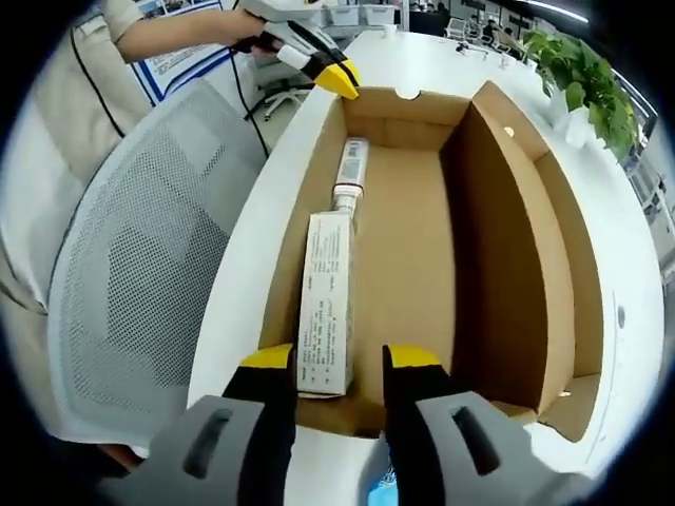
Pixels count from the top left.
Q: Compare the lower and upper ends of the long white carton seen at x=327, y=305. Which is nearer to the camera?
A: lower
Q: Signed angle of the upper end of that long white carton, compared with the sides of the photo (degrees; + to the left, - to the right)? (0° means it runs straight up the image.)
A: -3
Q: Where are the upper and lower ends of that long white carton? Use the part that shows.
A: x=332, y=212 and x=323, y=397
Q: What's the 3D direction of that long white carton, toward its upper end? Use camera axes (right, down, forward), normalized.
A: (0.04, -0.91, 0.41)
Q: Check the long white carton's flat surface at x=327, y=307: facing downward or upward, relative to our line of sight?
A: up
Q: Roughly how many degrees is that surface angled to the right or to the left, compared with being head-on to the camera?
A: left by 7 degrees
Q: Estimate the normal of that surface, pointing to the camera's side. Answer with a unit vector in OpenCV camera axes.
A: (-0.08, -0.42, -0.90)
